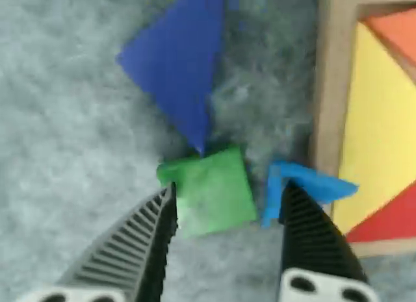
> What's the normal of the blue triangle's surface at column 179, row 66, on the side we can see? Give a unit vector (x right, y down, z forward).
[0.00, 0.40, -0.92]
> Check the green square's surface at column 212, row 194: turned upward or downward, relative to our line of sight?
Down.
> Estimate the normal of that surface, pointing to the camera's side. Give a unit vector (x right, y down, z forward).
[0.01, 0.40, -0.91]
